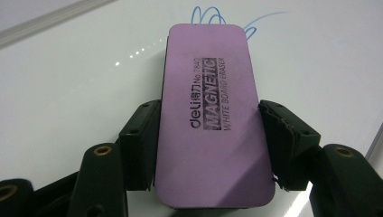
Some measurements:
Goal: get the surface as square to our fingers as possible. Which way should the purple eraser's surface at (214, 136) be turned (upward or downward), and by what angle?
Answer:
turn it 43° downward
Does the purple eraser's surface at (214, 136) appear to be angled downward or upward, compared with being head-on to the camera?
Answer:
upward
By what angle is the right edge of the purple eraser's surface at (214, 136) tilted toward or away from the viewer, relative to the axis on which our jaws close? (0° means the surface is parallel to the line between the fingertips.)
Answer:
2° away from the viewer
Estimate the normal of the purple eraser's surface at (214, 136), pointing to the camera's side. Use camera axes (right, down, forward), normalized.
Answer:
(0.04, -0.44, -0.90)
